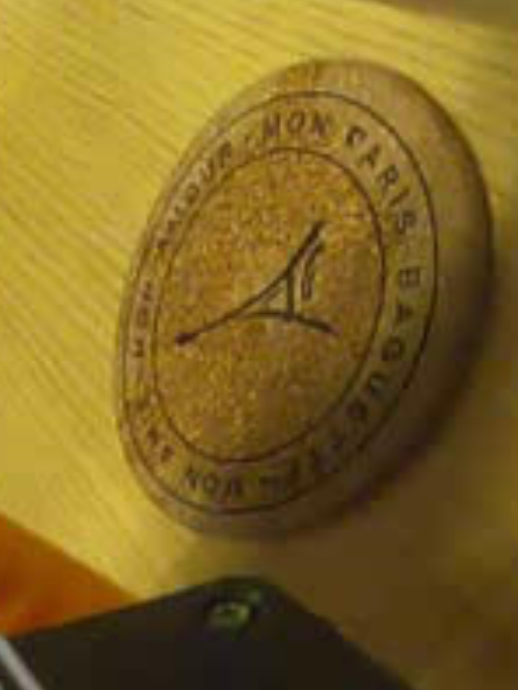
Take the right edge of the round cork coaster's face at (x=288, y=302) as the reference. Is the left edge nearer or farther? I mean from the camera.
farther
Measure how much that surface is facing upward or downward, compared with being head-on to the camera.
up by 7 degrees
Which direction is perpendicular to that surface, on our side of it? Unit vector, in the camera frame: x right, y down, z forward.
(-0.80, -0.07, -0.59)
